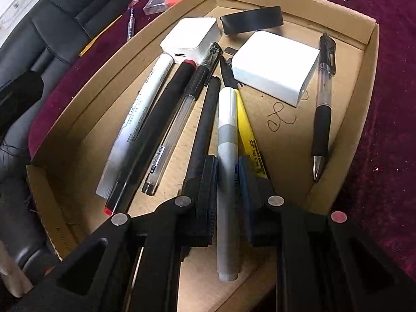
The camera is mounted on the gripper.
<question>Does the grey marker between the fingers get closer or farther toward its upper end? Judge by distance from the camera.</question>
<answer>Farther</answer>
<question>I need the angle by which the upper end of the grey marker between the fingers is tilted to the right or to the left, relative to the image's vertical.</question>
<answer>0°</answer>
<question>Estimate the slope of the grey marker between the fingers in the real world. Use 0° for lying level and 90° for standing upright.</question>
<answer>2°</answer>
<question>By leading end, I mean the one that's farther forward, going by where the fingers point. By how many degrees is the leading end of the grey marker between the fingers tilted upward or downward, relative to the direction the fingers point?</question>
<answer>Up by 43°</answer>
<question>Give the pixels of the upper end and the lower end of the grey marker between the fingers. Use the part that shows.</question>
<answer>227,87 and 227,281</answer>
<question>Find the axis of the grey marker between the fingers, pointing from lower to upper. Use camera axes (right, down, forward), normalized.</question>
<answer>[0.04, -0.95, 0.31]</answer>
